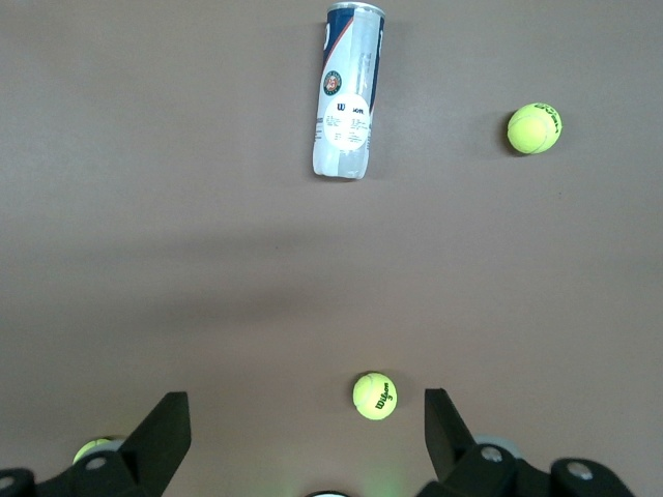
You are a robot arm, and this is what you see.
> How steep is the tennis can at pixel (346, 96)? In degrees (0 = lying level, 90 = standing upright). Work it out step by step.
Ends: upper (357, 2); lower (336, 177)
Axis, lower to upper (right, down, forward): x=0.12, y=-0.96, z=-0.27
Up: x=0.00, y=0.19, z=-0.98
Result: 5 degrees.
